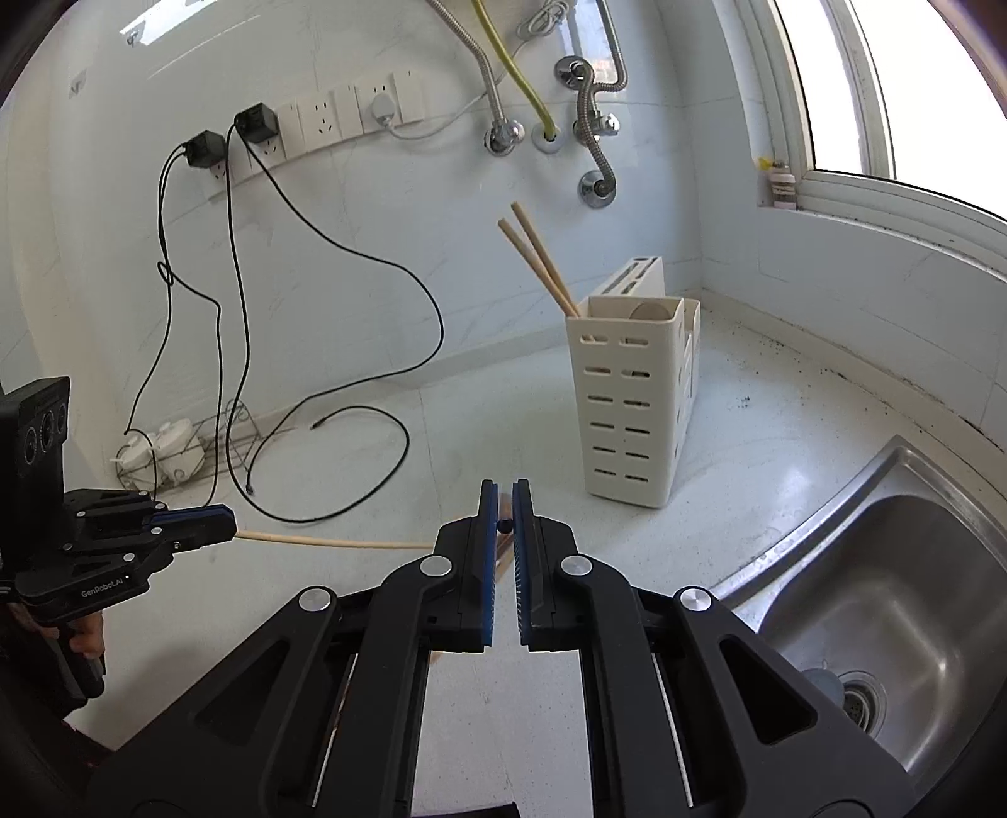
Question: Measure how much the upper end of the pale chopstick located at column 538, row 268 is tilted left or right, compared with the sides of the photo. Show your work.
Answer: Ends: upper column 500, row 220; lower column 574, row 318
Result: Left by 37°

